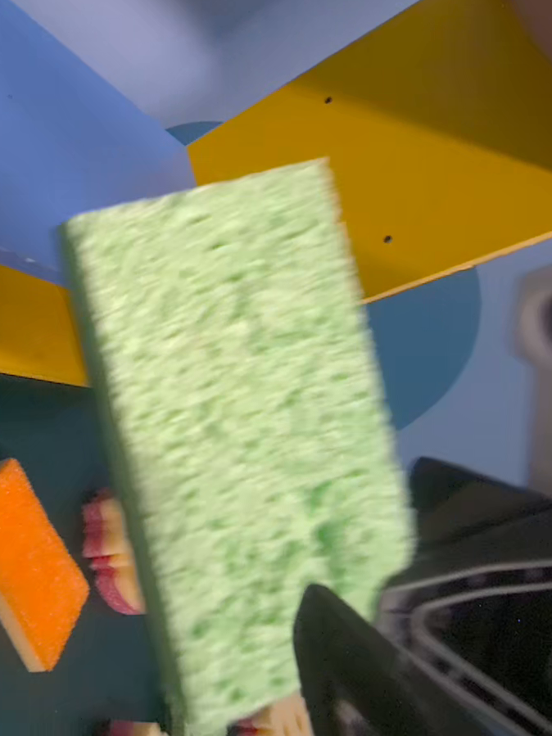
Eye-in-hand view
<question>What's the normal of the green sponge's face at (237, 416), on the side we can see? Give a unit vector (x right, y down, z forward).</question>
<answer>x=0.61, y=0.02, z=-0.79</answer>
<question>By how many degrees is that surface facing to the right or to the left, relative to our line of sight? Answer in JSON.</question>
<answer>{"direction": "right", "degrees": 34}</answer>
